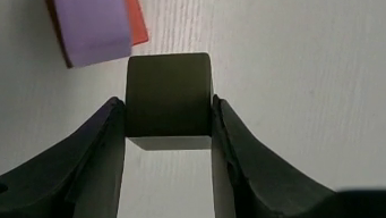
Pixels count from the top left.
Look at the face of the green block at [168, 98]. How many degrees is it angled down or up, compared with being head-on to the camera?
Up by 20°
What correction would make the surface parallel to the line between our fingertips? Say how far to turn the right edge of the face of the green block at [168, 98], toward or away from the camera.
0°
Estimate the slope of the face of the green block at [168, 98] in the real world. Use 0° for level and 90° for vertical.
33°
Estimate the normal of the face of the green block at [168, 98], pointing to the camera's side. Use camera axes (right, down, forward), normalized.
[0.02, -0.32, -0.95]
